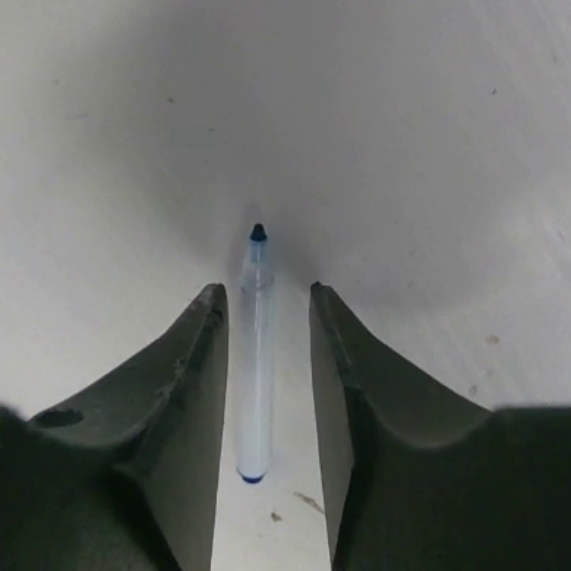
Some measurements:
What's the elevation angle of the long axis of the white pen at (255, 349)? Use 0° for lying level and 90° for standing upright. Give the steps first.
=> Ends: lower (255, 482); upper (255, 224)
Axis, upper to lower (right, down, forward): [-0.03, 0.82, 0.57]
Up: [-0.26, 0.55, -0.80]
Result: 0 degrees.
